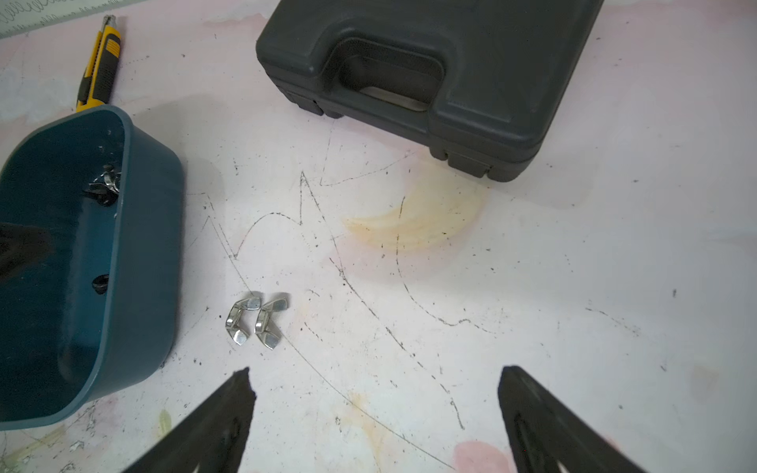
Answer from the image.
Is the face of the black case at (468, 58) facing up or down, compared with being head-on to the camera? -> up
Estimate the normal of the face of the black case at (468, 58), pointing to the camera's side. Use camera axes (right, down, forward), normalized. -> (-0.22, -0.19, -0.96)
